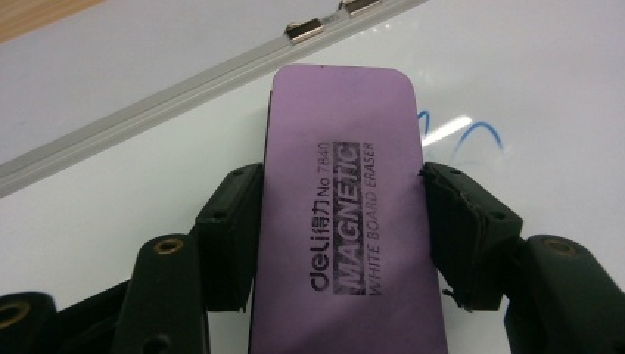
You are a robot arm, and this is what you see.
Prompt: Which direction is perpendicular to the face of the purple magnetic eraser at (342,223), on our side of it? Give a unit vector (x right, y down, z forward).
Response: (0.04, -0.39, -0.92)

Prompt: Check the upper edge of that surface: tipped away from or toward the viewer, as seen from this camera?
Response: away from the viewer

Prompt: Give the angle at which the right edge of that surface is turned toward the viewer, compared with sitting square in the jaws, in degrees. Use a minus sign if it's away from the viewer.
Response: -2

